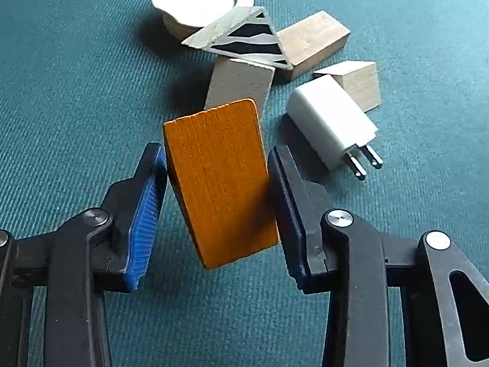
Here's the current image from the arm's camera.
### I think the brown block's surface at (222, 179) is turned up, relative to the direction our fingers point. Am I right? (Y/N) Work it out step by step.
Normal (right, down, forward): [0.27, 0.24, -0.93]
Fingers: [-0.09, -0.58, 0.81]
Result: Y

